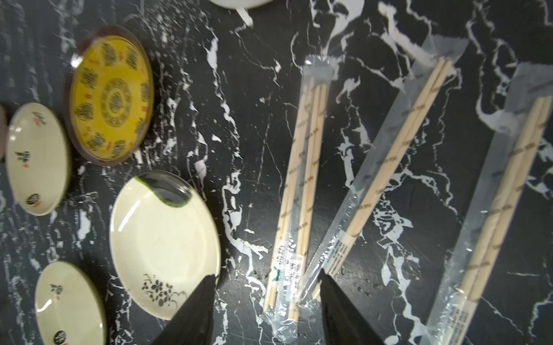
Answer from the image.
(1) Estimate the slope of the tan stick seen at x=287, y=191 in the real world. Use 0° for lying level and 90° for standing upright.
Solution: 1 degree
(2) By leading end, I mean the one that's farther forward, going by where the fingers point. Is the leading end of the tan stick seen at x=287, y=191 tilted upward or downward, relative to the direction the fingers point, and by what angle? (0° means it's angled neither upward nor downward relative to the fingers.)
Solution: upward by 70 degrees
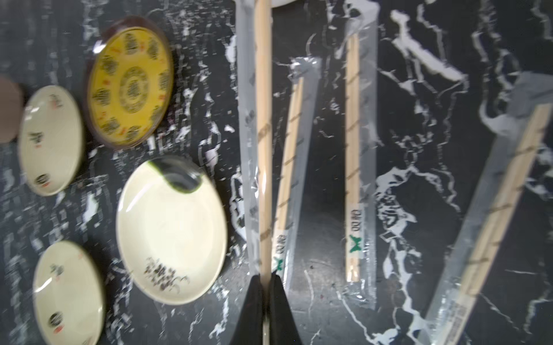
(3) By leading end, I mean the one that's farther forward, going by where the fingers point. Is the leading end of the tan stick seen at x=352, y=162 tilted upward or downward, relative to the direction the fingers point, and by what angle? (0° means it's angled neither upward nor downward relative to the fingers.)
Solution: upward by 62 degrees
